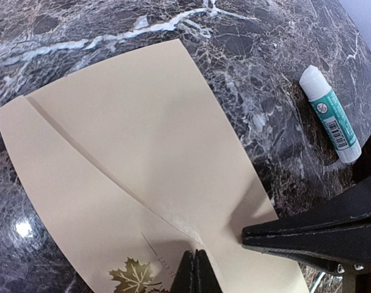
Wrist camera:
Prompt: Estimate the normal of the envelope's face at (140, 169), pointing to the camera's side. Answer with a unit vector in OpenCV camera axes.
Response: (0.36, -0.18, -0.92)

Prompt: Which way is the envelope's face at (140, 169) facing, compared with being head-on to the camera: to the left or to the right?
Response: Right.

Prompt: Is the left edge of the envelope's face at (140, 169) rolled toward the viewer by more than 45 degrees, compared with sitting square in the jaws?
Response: No.

